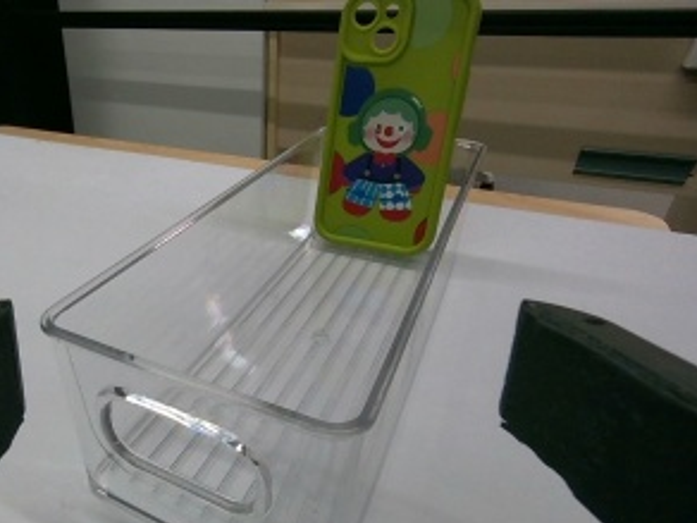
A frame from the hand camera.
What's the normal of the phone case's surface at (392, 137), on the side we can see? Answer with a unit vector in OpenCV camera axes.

(-0.26, 0.18, -0.95)

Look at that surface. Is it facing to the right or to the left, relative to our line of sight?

Left.

